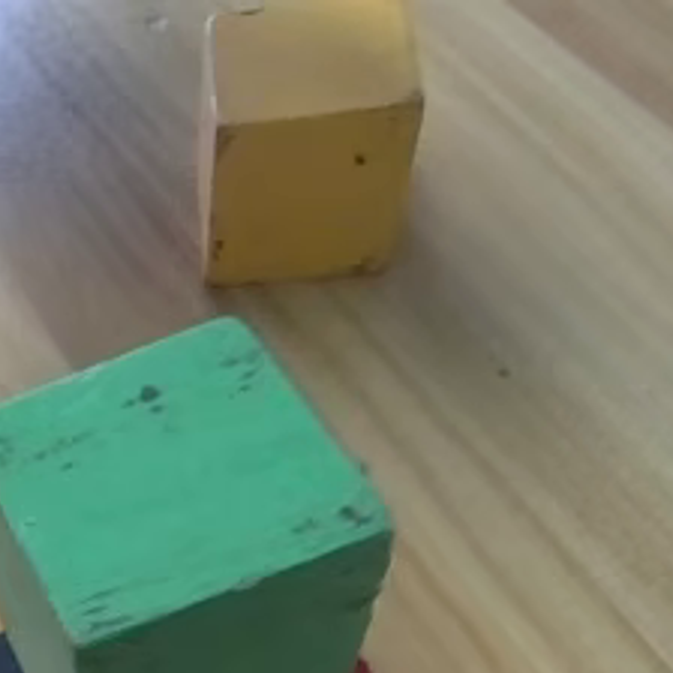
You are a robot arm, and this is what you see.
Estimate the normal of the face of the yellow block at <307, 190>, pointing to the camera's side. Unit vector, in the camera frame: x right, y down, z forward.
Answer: (0.22, 0.65, -0.72)
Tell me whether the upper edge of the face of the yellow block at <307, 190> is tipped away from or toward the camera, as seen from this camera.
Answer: Toward.
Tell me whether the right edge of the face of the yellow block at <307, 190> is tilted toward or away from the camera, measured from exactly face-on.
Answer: Away.
